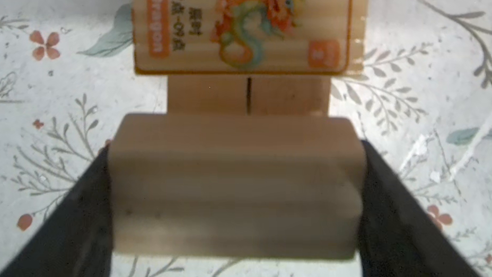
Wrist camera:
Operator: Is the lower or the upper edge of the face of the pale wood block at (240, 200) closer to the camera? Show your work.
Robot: Normal (right, down, forward): [-0.01, 0.56, -0.83]
Result: upper
